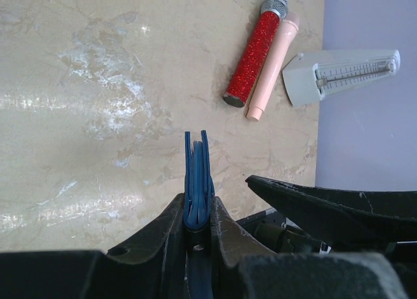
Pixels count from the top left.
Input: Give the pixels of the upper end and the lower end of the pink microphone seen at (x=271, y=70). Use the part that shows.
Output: (x=293, y=12) and (x=252, y=120)
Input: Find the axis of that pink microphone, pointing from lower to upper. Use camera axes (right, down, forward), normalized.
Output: x=0.37, y=-0.92, z=0.11
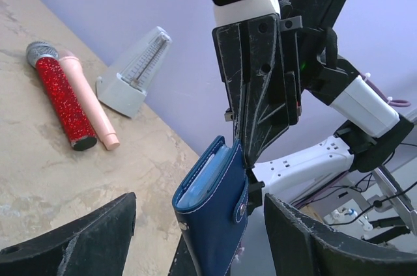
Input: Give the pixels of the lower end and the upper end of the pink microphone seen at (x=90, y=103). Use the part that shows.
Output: (x=114, y=148) and (x=61, y=50)
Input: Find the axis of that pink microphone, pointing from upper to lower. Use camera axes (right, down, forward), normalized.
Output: x=0.52, y=0.82, z=-0.24
